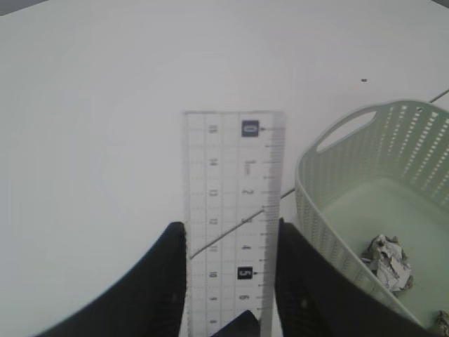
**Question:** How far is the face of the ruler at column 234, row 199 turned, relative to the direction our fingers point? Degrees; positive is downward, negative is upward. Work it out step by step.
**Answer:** Normal (right, down, forward): x=0.06, y=0.32, z=-0.94
Fingers: x=0.01, y=-0.39, z=0.92
Result: -4

